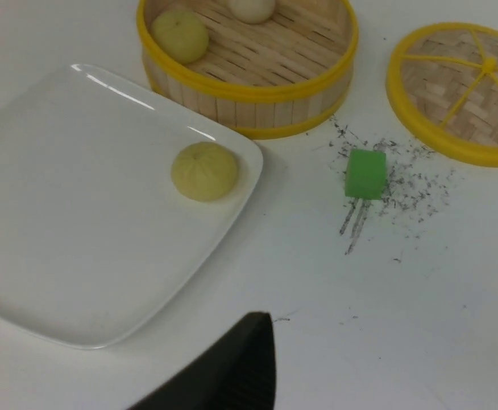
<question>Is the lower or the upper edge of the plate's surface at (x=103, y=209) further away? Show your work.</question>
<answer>Normal (right, down, forward): (-0.02, -0.54, -0.84)
Result: upper</answer>
